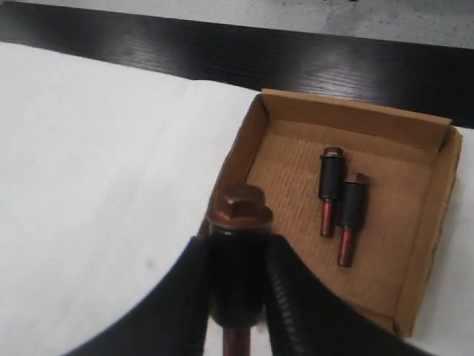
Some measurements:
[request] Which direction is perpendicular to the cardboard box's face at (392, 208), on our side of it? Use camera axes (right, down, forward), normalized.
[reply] [-0.33, -0.33, -0.88]
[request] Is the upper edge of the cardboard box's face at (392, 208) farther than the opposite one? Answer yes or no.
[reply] yes
